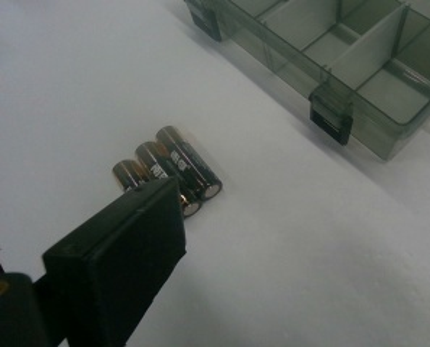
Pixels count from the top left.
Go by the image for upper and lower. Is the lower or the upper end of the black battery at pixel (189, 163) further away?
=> upper
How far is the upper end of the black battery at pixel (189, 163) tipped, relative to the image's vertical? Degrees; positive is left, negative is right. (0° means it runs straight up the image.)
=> 37
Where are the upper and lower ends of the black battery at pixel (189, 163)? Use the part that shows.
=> (162, 128) and (214, 196)
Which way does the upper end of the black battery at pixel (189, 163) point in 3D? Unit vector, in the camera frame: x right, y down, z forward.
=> (-0.55, -0.72, 0.43)
